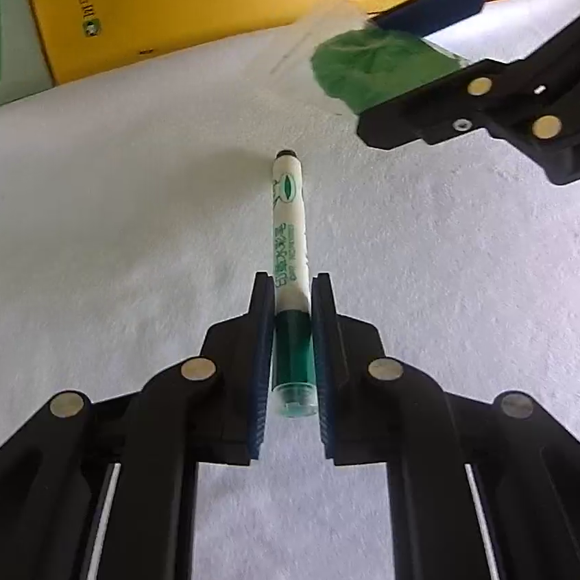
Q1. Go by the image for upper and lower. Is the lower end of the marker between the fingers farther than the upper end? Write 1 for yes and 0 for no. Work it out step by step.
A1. Ends: lower (x=297, y=417); upper (x=286, y=149)
Axis, upper to lower (right, down, forward): [0.03, 0.82, -0.58]
Result: 0

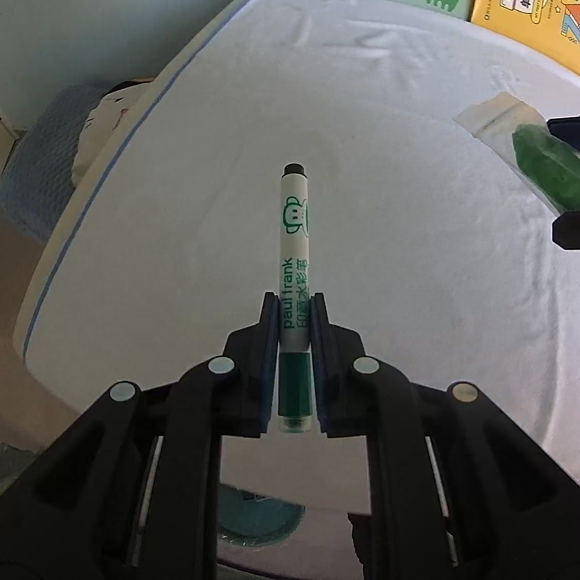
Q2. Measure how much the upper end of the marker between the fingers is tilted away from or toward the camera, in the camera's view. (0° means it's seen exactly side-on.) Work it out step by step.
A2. Ends: upper (x=294, y=163); lower (x=295, y=432)
Axis, lower to upper (right, down, forward): [0.00, -0.96, 0.27]
Result: 17° away

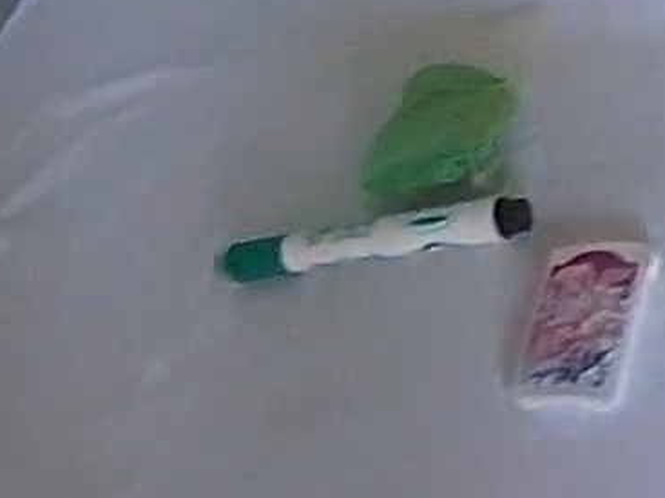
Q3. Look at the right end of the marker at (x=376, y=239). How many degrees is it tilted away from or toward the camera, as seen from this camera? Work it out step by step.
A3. Ends: right (x=534, y=214); left (x=219, y=268)
Axis, left to right (right, down, forward): [0.76, -0.12, -0.63]
Result: 38° toward

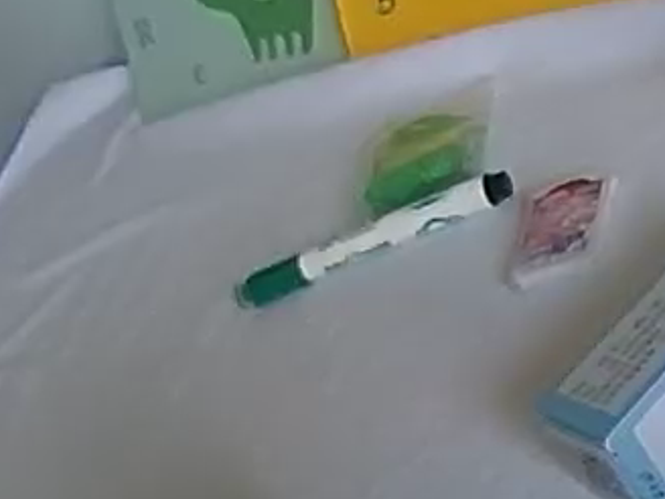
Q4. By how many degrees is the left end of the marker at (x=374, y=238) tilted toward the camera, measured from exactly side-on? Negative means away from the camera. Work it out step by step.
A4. Ends: left (x=237, y=299); right (x=513, y=181)
Axis, right to left (right, down, forward): [-0.83, 0.33, 0.46]
Result: -26

